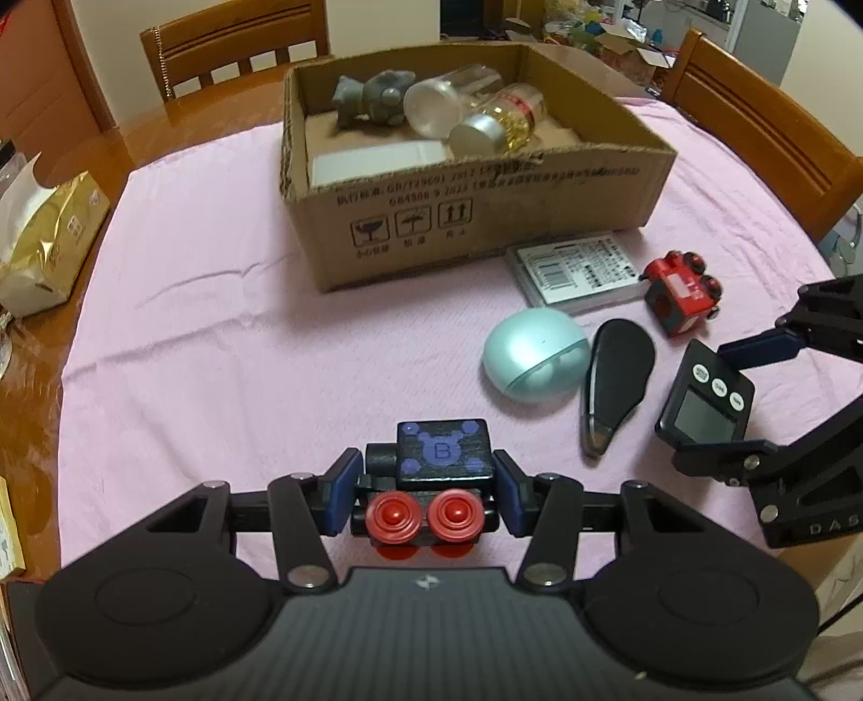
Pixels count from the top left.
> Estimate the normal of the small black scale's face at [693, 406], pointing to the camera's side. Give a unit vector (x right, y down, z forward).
[-0.01, -0.52, -0.85]
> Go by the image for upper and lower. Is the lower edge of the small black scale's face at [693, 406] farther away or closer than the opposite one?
Closer
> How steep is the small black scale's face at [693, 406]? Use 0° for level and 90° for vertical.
2°
